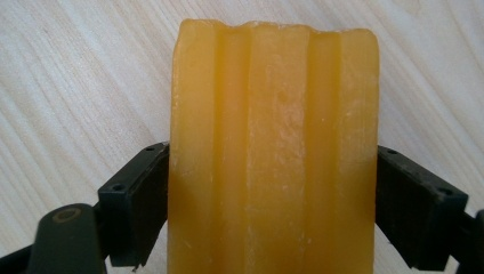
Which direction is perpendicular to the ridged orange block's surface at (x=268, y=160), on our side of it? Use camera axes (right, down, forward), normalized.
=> x=0.02, y=0.01, z=-1.00
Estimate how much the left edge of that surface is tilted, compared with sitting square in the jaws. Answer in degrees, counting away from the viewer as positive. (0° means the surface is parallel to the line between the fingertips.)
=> 0
